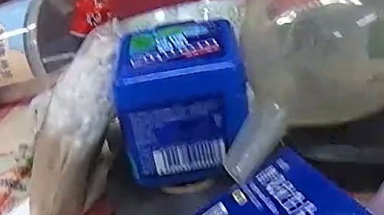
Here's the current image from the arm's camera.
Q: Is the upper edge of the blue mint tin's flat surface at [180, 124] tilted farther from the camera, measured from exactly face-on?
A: no
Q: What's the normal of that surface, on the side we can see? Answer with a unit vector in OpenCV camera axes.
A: [0.03, 0.48, -0.88]
